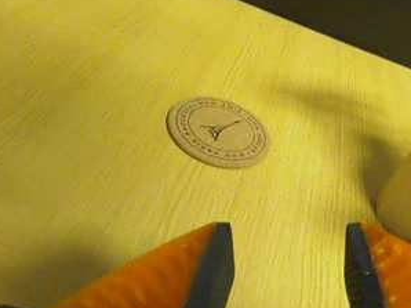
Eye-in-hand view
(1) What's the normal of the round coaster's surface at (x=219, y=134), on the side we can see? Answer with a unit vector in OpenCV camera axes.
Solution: [0.29, -0.65, -0.70]
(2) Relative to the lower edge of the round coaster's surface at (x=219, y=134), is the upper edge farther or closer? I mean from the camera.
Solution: Farther
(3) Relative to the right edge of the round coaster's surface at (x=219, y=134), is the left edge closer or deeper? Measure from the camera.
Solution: Closer
